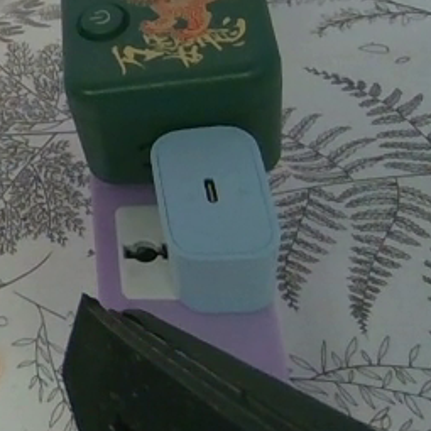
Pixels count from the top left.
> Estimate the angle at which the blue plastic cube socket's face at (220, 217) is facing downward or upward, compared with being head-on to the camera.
24° up
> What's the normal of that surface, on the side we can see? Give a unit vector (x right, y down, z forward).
[-0.02, -0.40, -0.92]
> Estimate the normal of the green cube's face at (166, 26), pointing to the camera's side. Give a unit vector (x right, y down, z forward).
[-0.02, -0.45, -0.89]
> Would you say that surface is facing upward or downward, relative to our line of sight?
up
